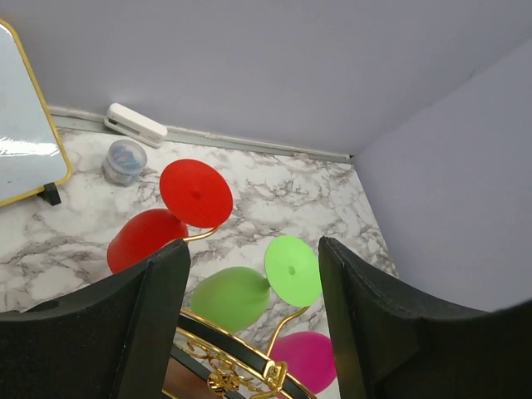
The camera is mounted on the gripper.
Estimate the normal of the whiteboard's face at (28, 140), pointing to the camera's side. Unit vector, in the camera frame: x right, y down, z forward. [0.83, 0.07, -0.55]
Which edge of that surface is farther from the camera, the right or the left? Right
